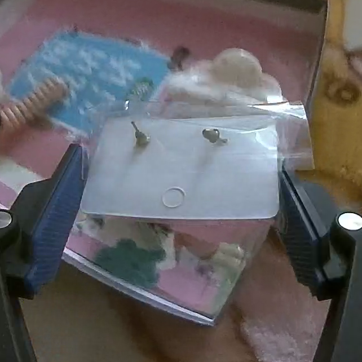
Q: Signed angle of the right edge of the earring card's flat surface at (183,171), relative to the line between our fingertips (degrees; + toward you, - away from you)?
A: 5
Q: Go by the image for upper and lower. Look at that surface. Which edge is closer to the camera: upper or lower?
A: Lower.
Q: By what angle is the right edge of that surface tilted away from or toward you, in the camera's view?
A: 3° toward.
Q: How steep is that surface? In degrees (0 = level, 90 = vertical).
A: 4°.
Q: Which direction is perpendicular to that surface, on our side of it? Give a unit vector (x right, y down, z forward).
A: [-0.06, -0.32, -0.95]
